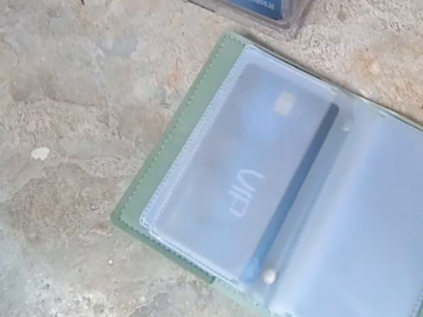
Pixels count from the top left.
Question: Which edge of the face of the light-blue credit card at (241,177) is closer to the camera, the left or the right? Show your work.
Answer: Normal (right, down, forward): [-0.34, -0.25, -0.91]
Result: right

